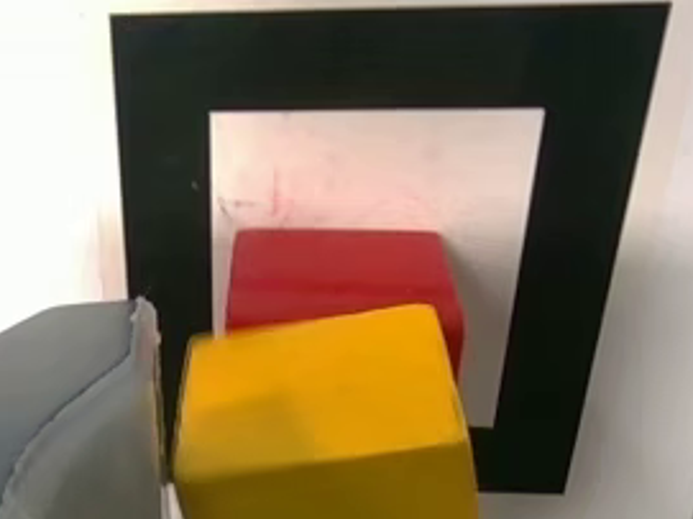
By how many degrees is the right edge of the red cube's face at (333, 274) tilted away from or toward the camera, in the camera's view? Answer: Away by 6 degrees
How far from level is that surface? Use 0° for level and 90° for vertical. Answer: 89 degrees
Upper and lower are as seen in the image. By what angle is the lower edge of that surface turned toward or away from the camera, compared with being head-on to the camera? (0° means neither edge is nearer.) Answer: Toward by 63 degrees
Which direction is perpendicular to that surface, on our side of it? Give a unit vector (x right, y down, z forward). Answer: (0.05, -0.90, -0.44)
